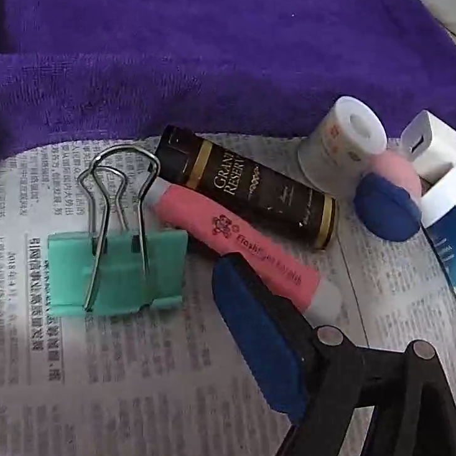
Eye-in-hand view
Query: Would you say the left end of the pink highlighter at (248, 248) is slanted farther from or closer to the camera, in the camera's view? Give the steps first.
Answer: Ends: left (152, 185); right (342, 312)
Axis, right to left (right, down, forward): x=-0.83, y=-0.55, z=-0.10
Result: Closer
